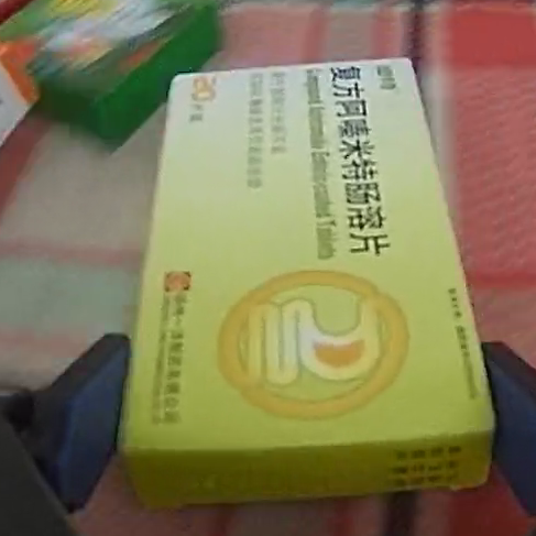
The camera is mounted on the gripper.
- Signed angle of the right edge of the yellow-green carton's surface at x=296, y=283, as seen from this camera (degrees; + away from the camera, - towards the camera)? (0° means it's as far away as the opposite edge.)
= -4
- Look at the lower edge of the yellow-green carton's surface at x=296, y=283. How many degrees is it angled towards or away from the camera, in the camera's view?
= 39 degrees towards.
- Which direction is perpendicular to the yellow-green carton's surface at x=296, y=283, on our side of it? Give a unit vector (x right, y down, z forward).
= [-0.08, -0.64, -0.77]
